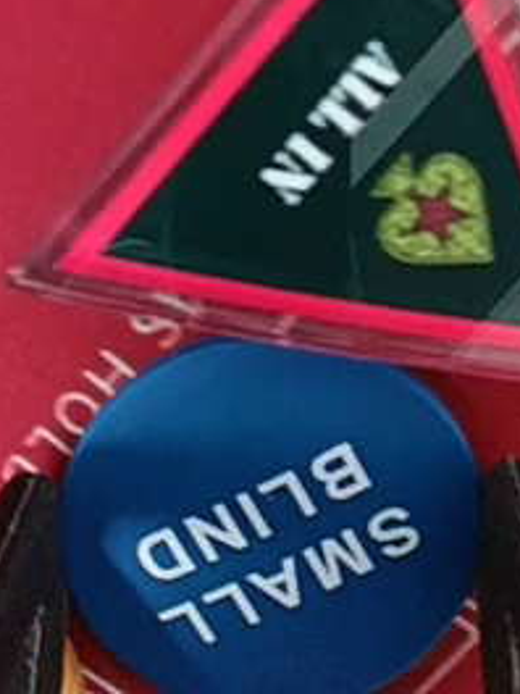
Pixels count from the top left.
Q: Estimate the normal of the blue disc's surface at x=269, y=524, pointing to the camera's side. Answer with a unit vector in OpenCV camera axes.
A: [-0.01, 0.19, -0.98]
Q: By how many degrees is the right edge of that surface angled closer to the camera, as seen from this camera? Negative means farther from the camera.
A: 0
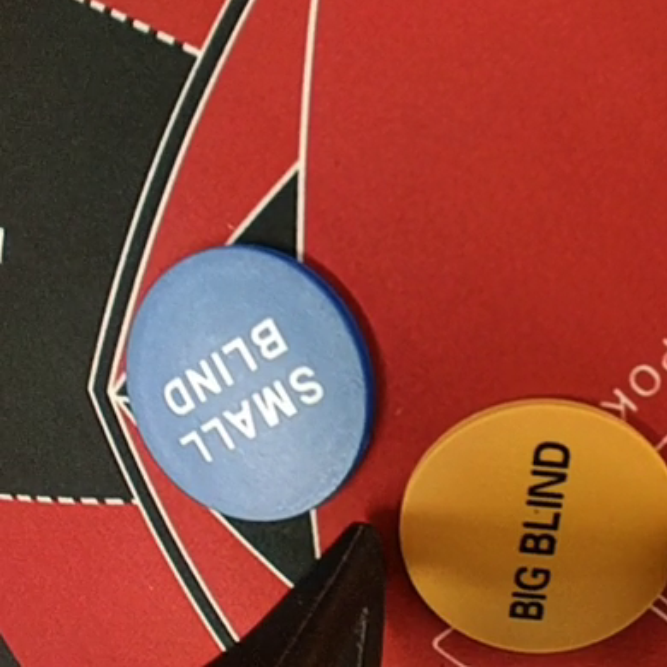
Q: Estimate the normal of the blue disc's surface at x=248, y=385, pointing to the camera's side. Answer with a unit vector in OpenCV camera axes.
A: [-0.29, 0.11, -0.95]
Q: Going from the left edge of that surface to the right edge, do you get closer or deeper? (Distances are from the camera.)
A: closer
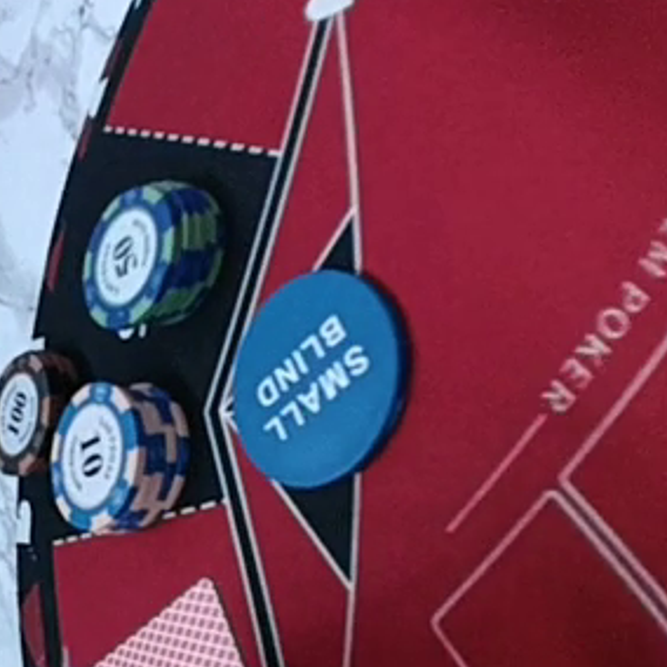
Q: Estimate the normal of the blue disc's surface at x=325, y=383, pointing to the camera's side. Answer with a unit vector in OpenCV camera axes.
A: [-0.61, -0.21, -0.76]
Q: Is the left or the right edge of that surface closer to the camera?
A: right
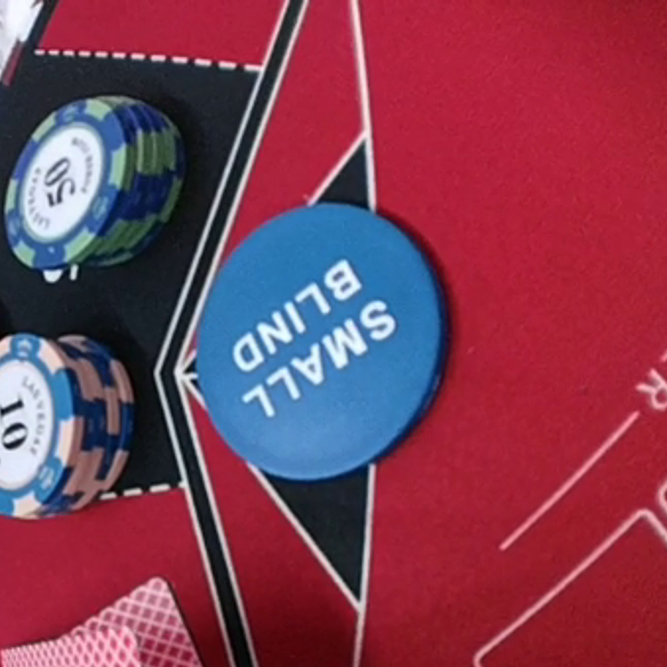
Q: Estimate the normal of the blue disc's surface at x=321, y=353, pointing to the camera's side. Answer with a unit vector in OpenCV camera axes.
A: [-0.44, -0.19, -0.88]
